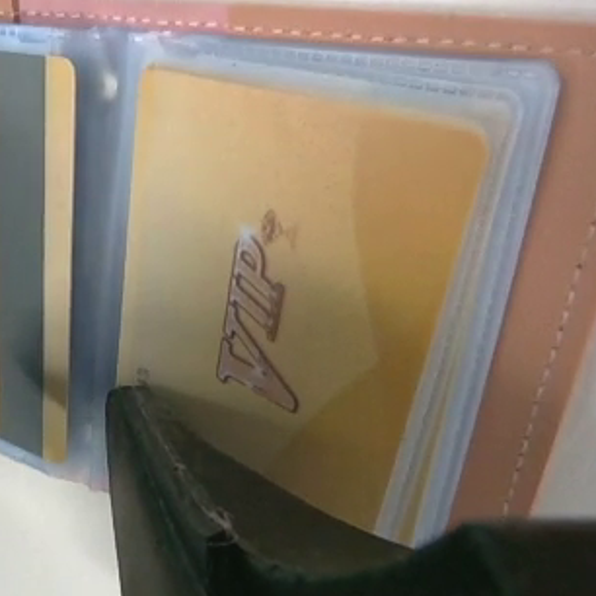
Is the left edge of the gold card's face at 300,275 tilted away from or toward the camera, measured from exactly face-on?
Away from the camera.
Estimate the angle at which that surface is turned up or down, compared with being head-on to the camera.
Down by 18 degrees.
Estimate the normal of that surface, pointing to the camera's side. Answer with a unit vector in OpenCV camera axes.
(-0.35, 0.32, -0.88)
